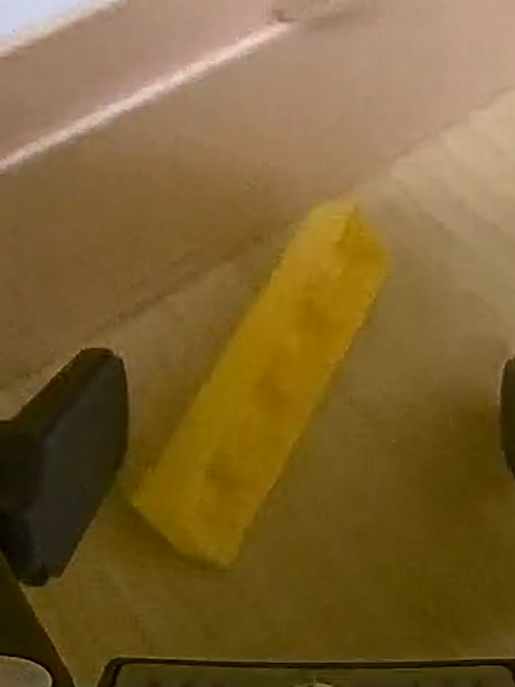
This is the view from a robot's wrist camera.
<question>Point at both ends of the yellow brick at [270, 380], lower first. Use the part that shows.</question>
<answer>[174, 548] and [365, 209]</answer>
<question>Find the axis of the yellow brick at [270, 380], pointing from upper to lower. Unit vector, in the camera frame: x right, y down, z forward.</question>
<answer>[-0.45, 0.79, -0.42]</answer>
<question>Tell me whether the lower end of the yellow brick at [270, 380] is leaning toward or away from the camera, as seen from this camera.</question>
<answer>toward</answer>
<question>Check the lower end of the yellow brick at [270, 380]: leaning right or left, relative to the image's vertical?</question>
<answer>left</answer>
